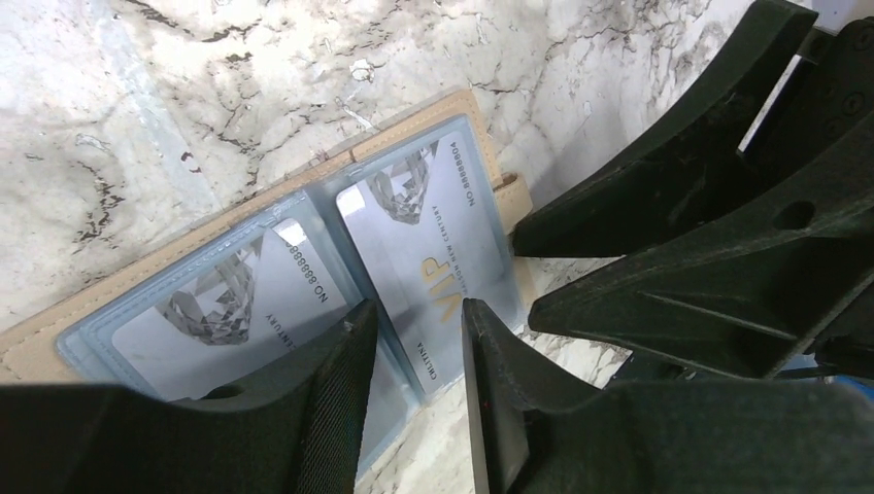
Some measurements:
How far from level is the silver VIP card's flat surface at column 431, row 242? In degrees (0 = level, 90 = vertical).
3 degrees
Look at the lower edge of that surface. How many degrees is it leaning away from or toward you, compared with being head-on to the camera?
8 degrees away
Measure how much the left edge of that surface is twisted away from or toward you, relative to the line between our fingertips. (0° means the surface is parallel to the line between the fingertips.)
41 degrees toward
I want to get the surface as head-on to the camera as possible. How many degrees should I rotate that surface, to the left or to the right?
Turn it 41 degrees left
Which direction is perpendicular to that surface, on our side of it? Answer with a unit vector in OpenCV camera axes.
(0.66, 0.11, -0.74)
